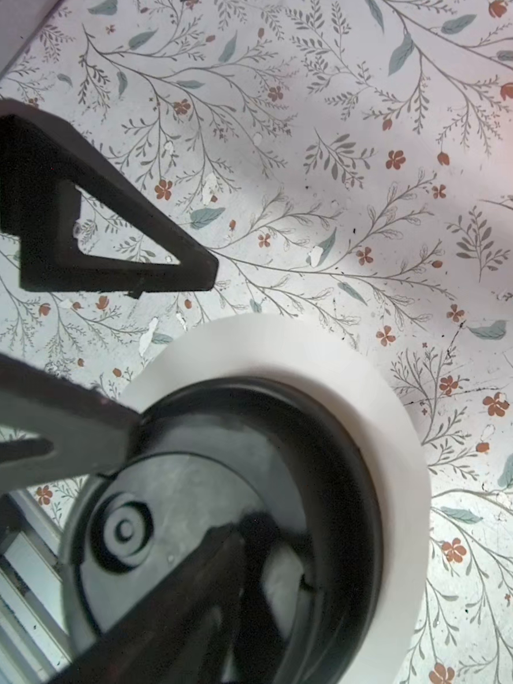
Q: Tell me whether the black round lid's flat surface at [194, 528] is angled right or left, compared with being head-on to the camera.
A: left
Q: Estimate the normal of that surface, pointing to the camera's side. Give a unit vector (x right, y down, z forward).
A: [-0.47, -0.10, -0.88]
